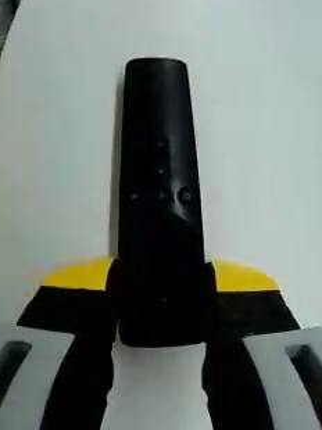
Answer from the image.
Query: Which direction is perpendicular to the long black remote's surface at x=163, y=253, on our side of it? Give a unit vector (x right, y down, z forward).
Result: x=0.01, y=-0.26, z=-0.97
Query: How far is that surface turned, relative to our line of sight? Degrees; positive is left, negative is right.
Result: -1
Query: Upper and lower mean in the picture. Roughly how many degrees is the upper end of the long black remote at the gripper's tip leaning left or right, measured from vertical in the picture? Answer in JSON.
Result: {"direction": "left", "degrees": 2}
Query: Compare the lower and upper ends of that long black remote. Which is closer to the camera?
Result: Lower
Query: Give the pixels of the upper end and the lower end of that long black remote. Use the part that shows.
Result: x=153, y=58 and x=164, y=346
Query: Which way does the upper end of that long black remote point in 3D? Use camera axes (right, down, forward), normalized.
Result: x=-0.04, y=-0.97, z=0.25
